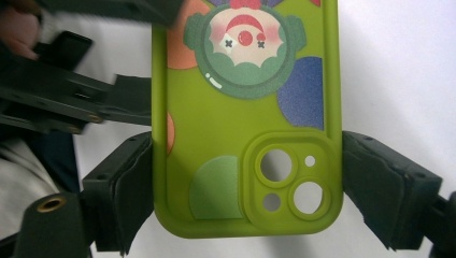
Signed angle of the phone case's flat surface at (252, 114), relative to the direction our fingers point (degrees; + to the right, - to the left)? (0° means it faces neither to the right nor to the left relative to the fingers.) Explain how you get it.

Normal (right, down, forward): x=0.02, y=0.01, z=-1.00
Fingers: x=-0.01, y=-0.31, z=0.95
Result: 1

